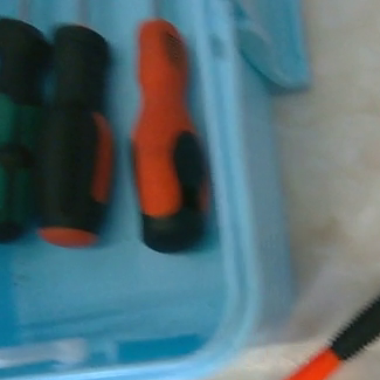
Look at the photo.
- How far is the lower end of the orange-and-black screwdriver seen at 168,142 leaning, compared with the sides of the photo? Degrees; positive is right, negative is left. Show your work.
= Ends: lower 176,251; upper 159,18
Result: 4
